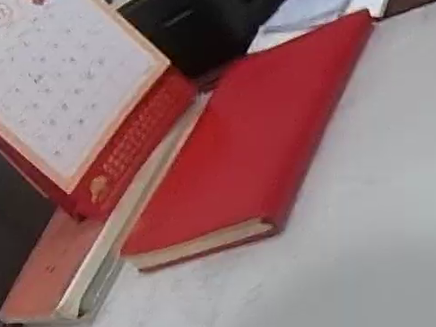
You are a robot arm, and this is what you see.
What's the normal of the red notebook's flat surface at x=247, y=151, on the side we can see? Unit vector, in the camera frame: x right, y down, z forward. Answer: [-0.63, -0.66, -0.40]
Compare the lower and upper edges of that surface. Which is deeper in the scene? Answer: upper
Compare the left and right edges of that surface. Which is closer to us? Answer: right
